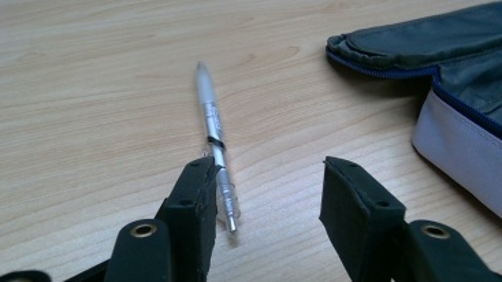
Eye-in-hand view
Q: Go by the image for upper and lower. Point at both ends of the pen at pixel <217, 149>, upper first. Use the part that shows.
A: <200, 62> and <233, 233>
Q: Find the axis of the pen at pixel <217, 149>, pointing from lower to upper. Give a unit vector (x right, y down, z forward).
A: x=-0.21, y=-0.74, z=0.64
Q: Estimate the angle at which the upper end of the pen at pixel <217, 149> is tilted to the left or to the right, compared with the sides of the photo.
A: to the left by 11 degrees
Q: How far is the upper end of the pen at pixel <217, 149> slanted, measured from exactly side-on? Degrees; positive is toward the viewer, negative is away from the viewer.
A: -44
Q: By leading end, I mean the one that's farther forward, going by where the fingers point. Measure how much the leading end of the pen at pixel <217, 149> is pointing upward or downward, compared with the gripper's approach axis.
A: upward by 36 degrees
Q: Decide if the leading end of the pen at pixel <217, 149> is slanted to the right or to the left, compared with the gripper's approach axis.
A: to the left
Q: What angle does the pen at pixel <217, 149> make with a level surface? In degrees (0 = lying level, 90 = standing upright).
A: 0 degrees
